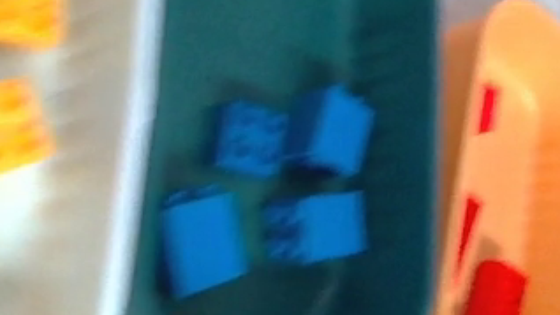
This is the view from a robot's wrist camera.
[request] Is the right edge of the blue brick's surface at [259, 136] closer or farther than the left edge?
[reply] farther
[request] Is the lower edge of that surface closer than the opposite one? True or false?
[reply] true
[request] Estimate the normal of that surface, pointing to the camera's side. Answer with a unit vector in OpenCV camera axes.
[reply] x=0.58, y=-0.13, z=-0.81
